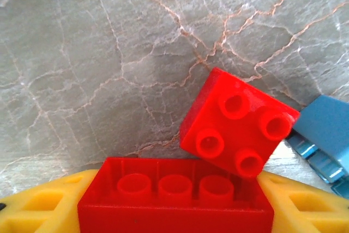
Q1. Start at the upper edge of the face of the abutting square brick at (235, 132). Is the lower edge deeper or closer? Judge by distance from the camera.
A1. deeper

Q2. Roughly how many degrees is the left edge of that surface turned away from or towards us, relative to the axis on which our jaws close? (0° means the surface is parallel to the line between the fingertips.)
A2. 1 degree away

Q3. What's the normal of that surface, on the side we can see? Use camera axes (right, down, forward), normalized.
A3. (-0.03, 0.23, -0.97)

